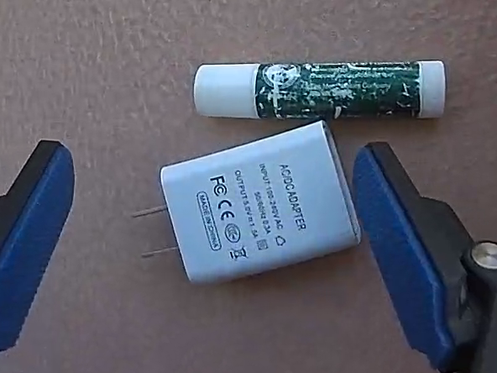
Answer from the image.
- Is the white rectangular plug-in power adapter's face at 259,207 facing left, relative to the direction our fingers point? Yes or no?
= yes
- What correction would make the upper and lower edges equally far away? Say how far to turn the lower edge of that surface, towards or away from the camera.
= turn it towards the camera by 7 degrees
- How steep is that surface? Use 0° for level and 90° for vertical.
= 1 degree
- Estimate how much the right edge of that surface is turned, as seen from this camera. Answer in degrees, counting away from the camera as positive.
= -13
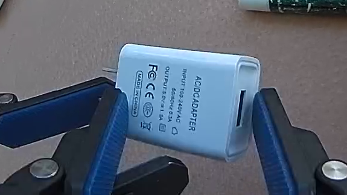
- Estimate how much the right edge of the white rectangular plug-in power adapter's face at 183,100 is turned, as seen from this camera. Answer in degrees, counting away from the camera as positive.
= -28
